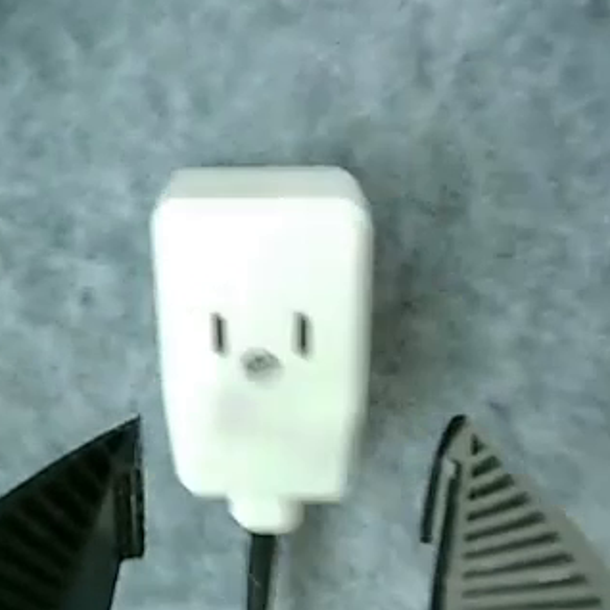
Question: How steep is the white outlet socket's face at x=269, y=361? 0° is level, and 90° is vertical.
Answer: 6°

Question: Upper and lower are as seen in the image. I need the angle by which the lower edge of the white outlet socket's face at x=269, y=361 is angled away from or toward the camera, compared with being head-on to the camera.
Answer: 31° away from the camera

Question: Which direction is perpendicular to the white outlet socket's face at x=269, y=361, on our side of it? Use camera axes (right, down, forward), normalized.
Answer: [0.03, 0.45, -0.89]

